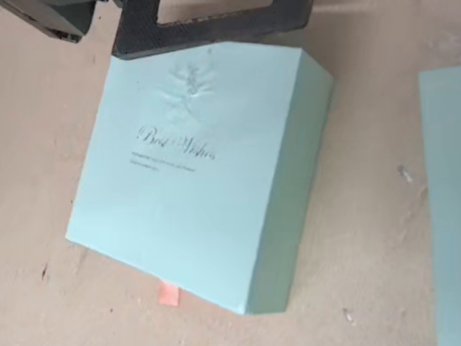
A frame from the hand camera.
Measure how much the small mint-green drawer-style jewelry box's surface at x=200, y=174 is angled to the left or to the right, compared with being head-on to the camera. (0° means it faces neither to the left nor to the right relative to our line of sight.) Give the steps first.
Normal (right, down, forward): (-0.48, -0.14, -0.86)
Result: 32 degrees to the left.
